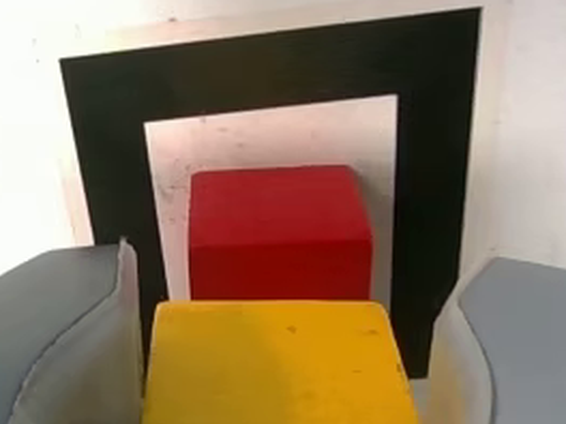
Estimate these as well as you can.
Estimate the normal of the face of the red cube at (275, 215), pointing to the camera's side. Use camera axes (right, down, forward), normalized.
x=0.00, y=-0.88, z=-0.48

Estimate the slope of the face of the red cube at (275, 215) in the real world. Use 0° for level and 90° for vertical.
89°

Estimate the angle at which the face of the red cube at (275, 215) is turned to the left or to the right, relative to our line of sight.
1° left

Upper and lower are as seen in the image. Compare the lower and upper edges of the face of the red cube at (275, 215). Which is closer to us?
lower

